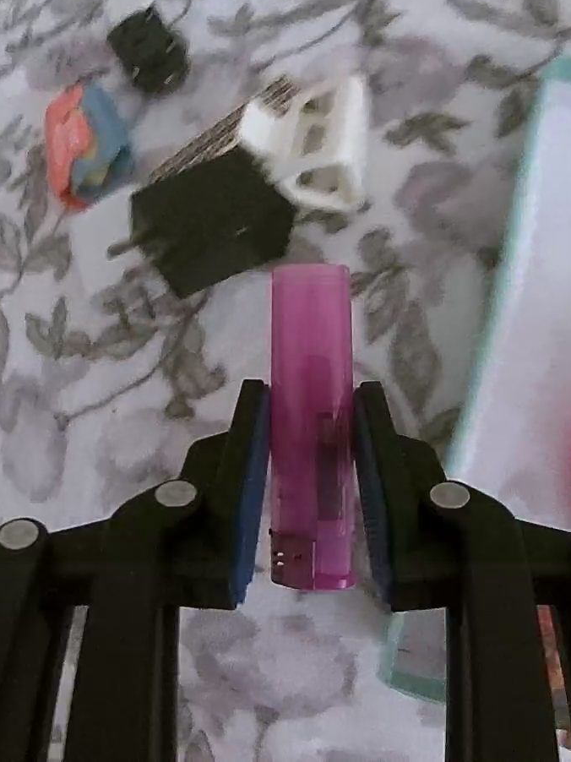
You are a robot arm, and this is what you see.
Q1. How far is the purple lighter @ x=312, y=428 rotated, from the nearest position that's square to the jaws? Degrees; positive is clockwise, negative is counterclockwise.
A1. -1

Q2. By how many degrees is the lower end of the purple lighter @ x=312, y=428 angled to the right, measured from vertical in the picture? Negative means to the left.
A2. 1

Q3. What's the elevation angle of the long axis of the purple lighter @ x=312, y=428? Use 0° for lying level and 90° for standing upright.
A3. 10 degrees

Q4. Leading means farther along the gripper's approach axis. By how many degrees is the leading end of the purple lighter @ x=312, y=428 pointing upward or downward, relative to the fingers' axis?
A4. 62 degrees up

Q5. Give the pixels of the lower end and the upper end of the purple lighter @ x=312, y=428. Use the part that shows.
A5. x=314, y=591 and x=310, y=263

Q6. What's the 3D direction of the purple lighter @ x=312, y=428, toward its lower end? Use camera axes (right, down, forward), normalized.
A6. x=0.01, y=1.00, z=0.01

